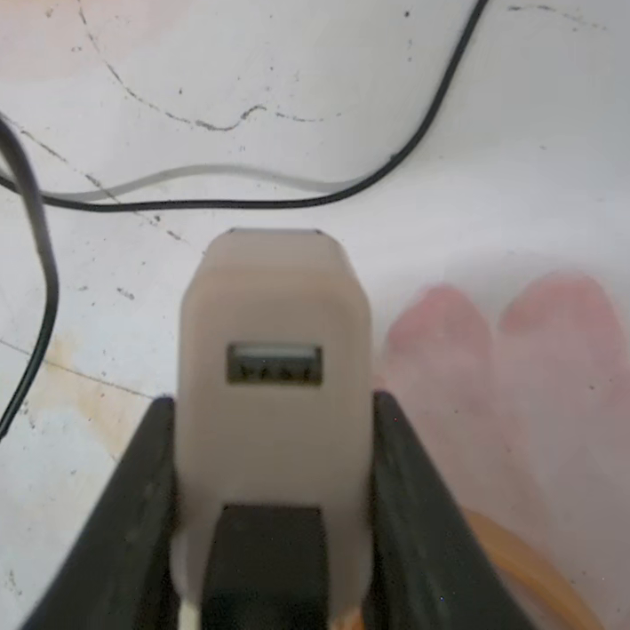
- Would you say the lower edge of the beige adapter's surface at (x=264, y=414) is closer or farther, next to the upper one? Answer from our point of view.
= Farther
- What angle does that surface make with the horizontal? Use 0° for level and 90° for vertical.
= 7 degrees
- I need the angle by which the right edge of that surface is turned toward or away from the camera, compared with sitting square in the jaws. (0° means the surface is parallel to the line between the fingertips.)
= 2 degrees toward the camera
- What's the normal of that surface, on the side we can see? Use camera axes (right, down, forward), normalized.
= [0.03, 0.23, -0.97]
